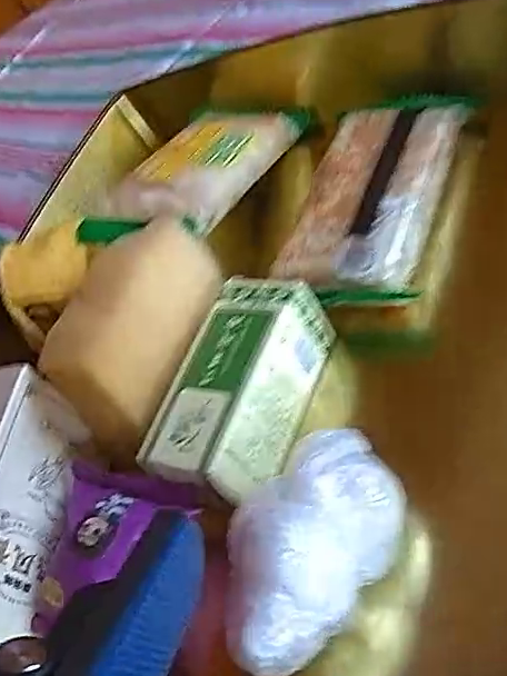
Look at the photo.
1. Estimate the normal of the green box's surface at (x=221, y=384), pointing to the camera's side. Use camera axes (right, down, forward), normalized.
[-0.44, -0.60, -0.67]
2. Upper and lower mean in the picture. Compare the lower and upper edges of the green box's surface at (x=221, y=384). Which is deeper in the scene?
Upper.
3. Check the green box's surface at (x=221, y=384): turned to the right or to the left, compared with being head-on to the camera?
Left.
